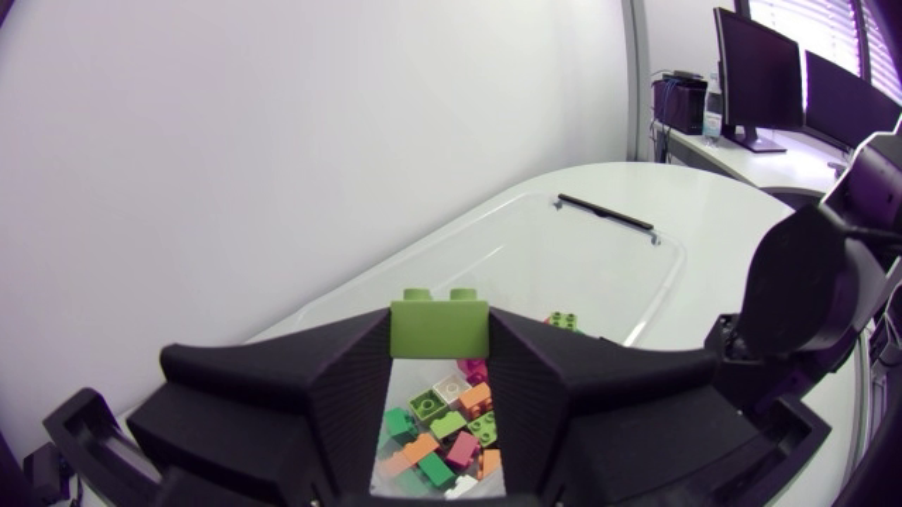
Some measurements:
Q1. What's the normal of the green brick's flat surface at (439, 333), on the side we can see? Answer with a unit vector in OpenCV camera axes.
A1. [0.01, -0.08, -1.00]

